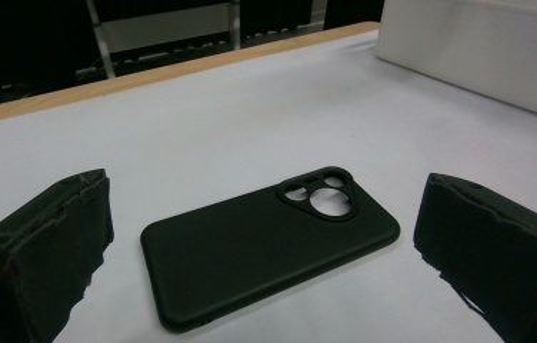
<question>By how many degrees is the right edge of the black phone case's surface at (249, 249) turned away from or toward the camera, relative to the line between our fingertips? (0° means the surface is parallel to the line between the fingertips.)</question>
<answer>Toward the camera by 1 degree.</answer>
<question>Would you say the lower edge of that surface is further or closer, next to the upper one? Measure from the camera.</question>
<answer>Closer.</answer>
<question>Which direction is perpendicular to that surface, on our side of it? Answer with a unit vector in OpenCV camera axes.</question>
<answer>(0.05, -0.75, -0.66)</answer>
